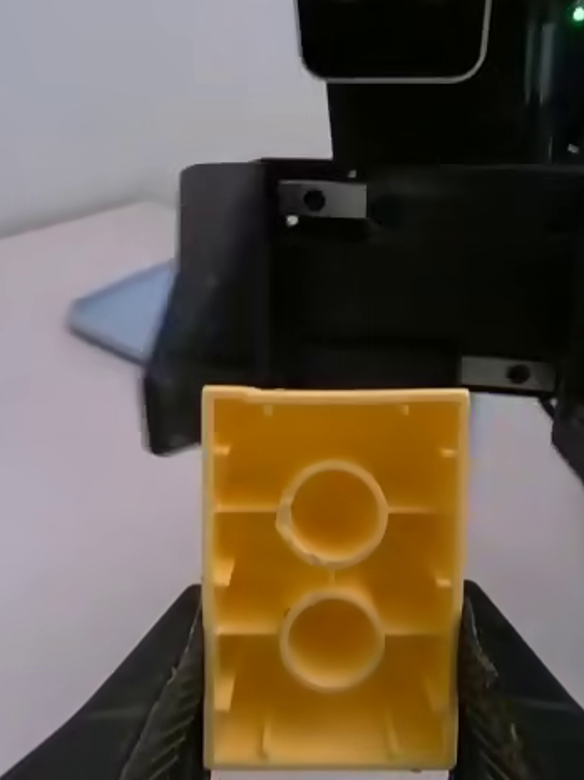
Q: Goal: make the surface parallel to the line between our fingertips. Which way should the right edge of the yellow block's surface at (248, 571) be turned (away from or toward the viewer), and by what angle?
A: Turn it toward the viewer by 2 deg
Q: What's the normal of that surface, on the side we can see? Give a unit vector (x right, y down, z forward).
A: [-0.01, -0.10, -0.99]
